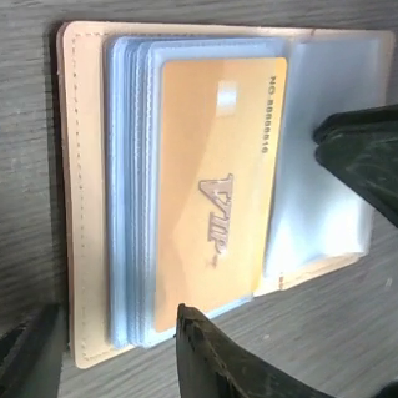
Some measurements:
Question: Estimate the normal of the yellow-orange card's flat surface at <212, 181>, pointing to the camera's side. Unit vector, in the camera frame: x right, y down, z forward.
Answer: [0.68, 0.24, -0.69]

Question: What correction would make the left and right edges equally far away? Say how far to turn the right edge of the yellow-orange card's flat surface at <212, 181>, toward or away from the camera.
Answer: Turn it 46 degrees toward the camera

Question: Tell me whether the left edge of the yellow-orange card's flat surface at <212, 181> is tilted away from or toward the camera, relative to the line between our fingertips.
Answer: Toward

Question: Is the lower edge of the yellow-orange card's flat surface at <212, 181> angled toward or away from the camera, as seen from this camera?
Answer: Away

